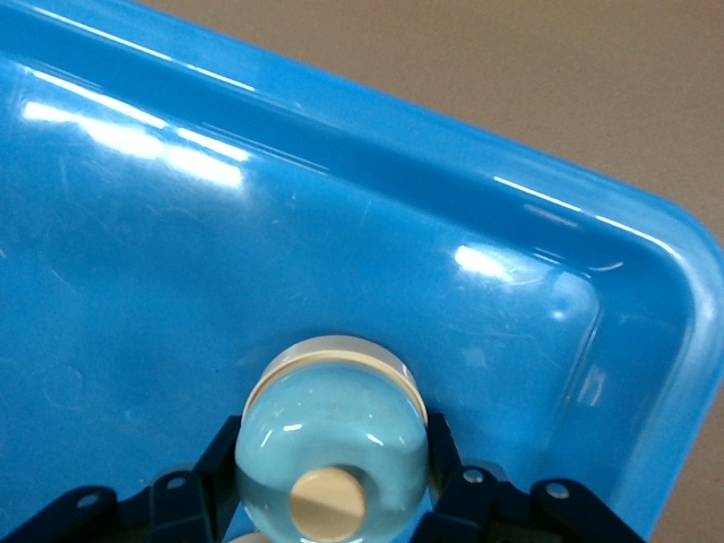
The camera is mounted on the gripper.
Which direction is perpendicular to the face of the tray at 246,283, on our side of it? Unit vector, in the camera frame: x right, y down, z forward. x=-0.08, y=0.08, z=-0.99
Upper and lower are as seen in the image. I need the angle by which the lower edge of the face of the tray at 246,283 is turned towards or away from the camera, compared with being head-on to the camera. Away by 6°
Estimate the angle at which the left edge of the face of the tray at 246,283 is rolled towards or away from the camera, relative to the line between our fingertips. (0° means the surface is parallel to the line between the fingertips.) Away by 5°
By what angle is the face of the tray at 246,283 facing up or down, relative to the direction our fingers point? Up by 2°
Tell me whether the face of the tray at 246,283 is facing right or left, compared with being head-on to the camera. Left
